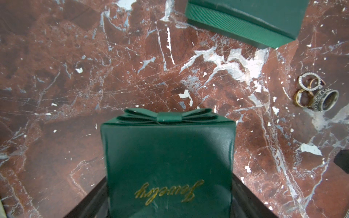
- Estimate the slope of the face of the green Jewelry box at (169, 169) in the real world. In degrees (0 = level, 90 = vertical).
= 1°
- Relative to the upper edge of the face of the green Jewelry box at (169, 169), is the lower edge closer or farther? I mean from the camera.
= Farther
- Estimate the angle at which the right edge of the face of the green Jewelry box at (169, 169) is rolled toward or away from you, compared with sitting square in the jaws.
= Away from me by 3°
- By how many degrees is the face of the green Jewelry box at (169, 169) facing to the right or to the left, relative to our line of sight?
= To the right by 1°
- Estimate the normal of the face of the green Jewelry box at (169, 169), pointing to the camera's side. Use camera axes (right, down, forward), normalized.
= (0.06, 0.13, -0.99)
